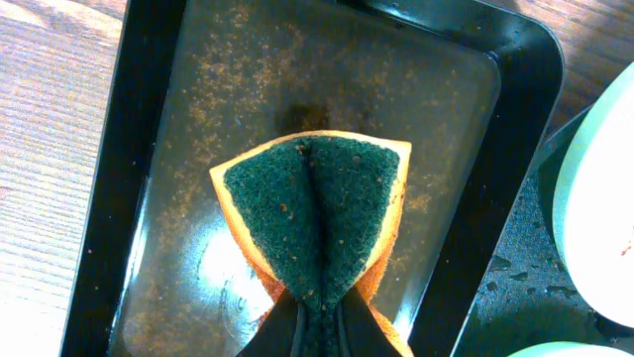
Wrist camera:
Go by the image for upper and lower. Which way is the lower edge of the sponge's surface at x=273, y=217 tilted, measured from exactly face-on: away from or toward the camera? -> toward the camera
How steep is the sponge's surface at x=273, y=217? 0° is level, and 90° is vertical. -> 34 degrees
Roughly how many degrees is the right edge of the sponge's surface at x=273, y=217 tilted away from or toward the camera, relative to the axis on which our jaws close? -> 2 degrees toward the camera
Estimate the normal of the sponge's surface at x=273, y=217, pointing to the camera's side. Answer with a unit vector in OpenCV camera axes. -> [-0.03, -0.40, -0.91]
